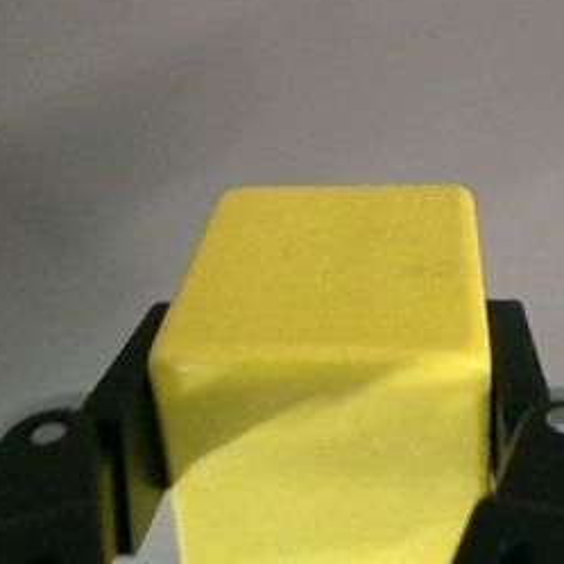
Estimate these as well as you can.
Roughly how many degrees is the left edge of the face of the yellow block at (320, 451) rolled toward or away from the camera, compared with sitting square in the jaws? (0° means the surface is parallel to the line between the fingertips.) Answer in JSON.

{"direction": "away", "degrees": 3}

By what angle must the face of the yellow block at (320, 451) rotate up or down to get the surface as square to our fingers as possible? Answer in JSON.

{"turn": "up", "degrees": 12}

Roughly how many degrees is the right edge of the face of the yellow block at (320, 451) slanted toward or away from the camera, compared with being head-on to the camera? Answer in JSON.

{"direction": "toward", "degrees": 8}

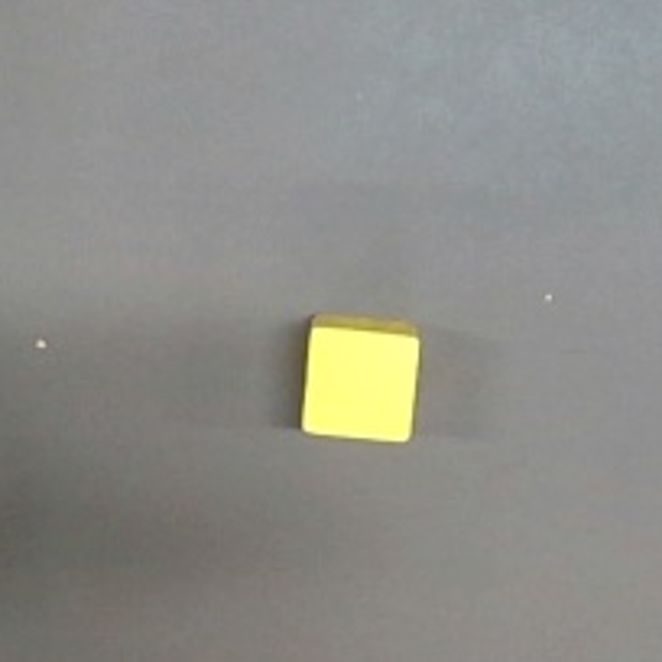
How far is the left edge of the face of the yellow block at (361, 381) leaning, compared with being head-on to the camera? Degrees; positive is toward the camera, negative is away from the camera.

-4

